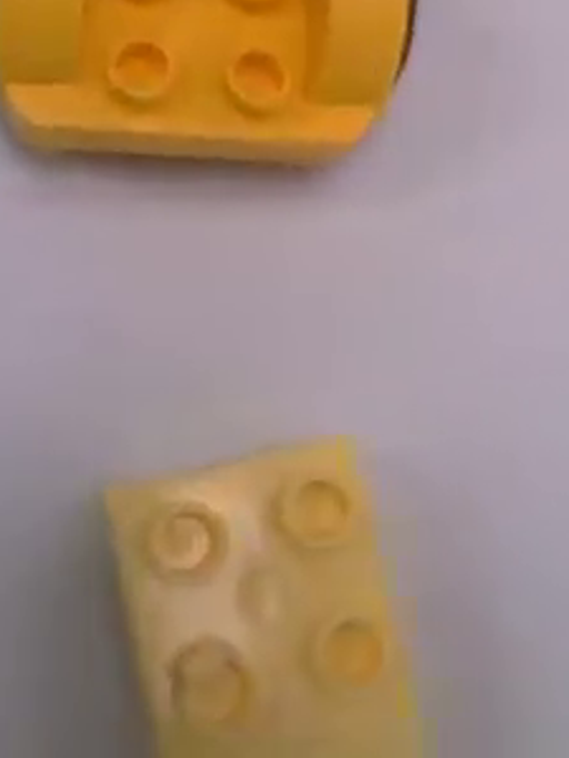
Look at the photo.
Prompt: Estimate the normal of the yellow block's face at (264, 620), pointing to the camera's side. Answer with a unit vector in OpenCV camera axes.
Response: (0.23, -0.16, -0.96)

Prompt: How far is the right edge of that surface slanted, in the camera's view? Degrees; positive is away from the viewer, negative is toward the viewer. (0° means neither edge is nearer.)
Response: 12

